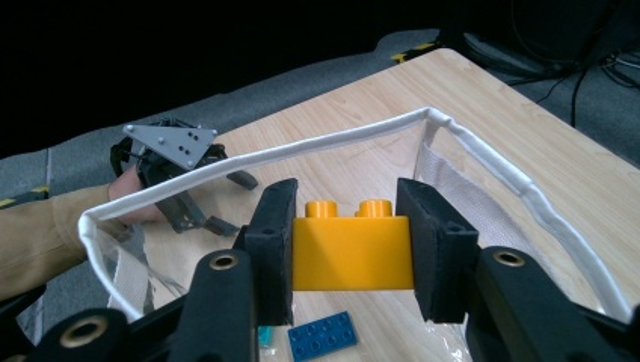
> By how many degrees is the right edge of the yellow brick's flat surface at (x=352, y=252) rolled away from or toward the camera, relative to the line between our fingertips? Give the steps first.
Normal (right, down, forward): x=0.01, y=-0.17, z=-0.99
Line between the fingertips: x=1.00, y=0.01, z=0.01
Result: 0°.
